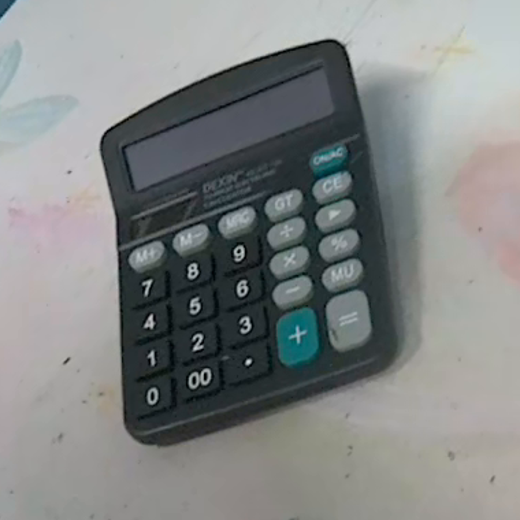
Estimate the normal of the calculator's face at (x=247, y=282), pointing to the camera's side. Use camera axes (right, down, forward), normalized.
x=-0.41, y=-0.59, z=-0.70
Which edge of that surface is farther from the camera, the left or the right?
left
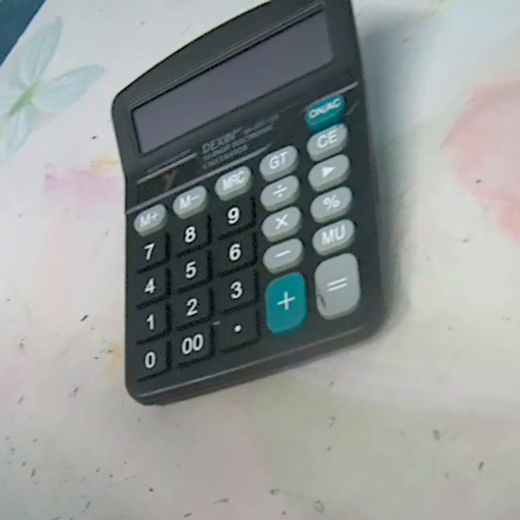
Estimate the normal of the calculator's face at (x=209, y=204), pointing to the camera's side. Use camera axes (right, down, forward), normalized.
x=-0.41, y=-0.54, z=-0.74
